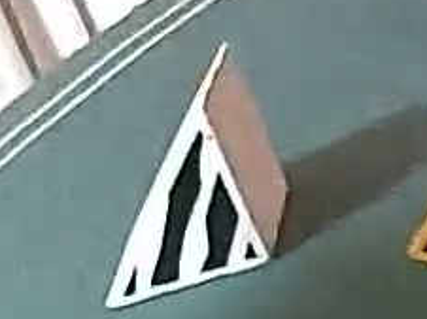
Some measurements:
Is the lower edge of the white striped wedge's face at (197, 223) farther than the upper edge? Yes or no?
Yes
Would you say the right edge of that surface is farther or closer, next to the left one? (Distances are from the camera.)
Closer
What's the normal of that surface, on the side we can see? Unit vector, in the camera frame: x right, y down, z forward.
(-0.19, 0.52, -0.83)
